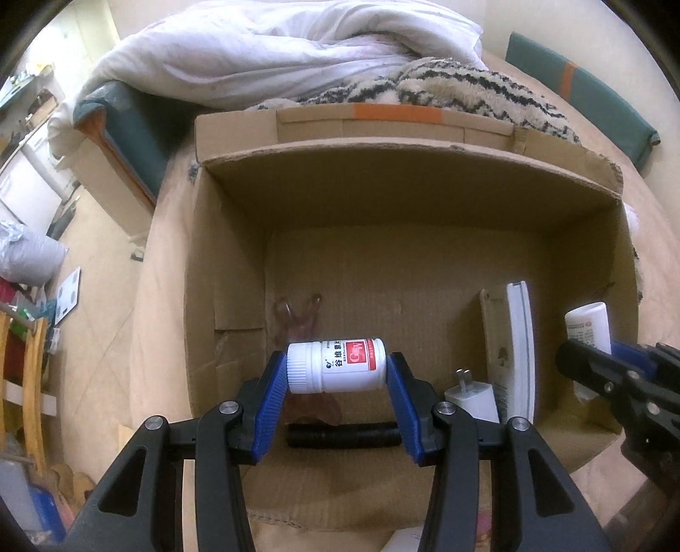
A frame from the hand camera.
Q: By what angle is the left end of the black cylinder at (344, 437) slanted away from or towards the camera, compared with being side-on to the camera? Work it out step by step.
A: Ends: left (286, 436); right (401, 433)
Axis, right to left (right, down, forward): [-1.00, 0.04, 0.01]
Result: 1° away
